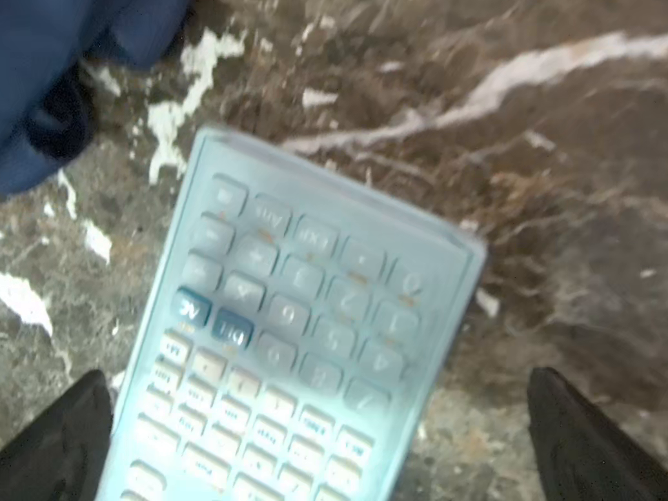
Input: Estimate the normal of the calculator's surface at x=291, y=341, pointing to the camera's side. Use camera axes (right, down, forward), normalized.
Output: (-0.20, 0.34, -0.92)
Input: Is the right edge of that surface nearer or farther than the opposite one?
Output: nearer
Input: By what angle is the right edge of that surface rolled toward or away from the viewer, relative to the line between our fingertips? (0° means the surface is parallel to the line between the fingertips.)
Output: toward by 14 deg
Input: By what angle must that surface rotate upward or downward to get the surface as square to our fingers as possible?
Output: turn it down by 23 deg
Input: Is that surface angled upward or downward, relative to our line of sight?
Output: down
